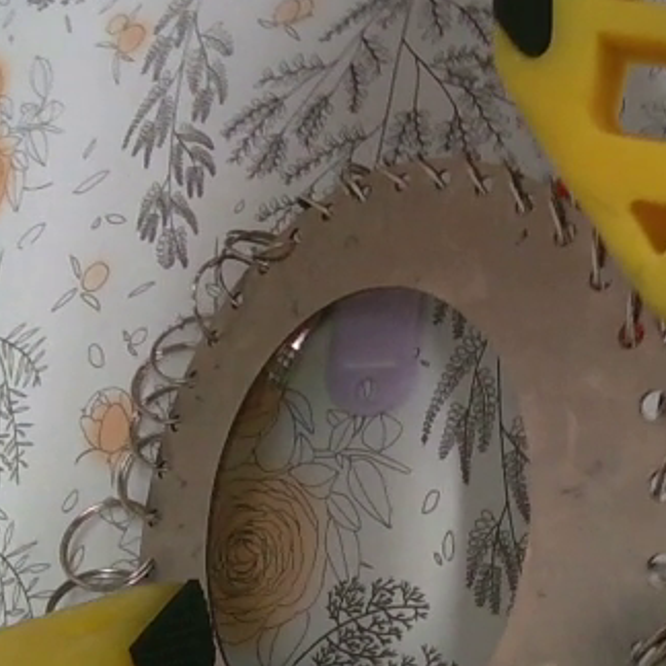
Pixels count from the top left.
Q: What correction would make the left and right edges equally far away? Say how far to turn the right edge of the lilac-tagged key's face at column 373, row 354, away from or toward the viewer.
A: Turn it 24 degrees away from the viewer
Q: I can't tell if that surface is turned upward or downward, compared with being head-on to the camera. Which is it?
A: Upward
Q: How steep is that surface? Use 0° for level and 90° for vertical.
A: 2 degrees
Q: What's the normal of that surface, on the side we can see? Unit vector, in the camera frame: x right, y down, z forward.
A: x=-0.43, y=-0.32, z=-0.84
